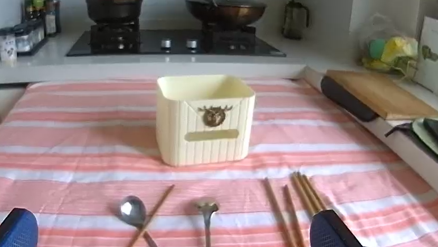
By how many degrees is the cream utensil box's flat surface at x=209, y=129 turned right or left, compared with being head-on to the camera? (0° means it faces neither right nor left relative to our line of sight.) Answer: Right by 18 degrees
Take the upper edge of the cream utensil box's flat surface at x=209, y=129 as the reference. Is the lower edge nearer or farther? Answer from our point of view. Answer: Farther
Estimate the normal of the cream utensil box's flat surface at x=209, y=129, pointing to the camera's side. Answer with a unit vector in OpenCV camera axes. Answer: [0.30, 0.44, -0.84]
